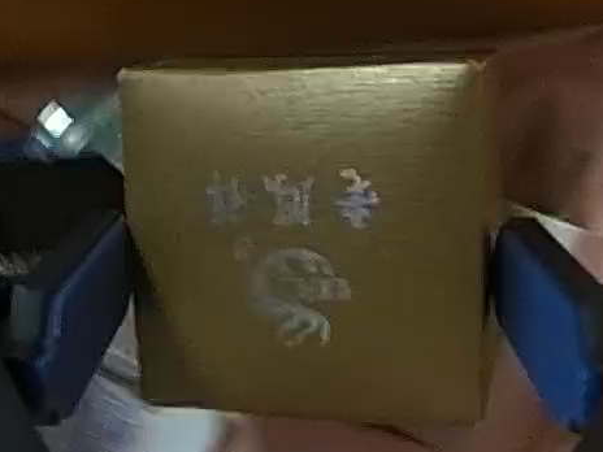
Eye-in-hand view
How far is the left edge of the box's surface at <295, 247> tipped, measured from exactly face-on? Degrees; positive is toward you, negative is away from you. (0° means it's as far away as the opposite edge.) -19
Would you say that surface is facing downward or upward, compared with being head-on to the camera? Down.
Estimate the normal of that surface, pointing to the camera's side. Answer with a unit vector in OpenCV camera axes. x=-0.31, y=0.16, z=-0.94
